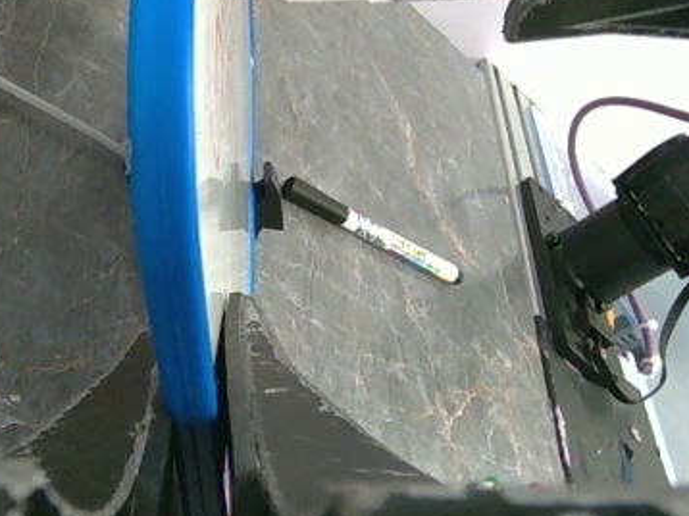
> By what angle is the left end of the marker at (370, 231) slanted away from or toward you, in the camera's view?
43 deg toward
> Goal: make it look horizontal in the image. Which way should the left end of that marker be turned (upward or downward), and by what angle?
Turn it 28 deg down
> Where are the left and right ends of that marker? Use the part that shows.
(283, 185) and (461, 279)
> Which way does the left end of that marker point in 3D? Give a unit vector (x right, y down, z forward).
x=-0.67, y=-0.33, z=-0.66
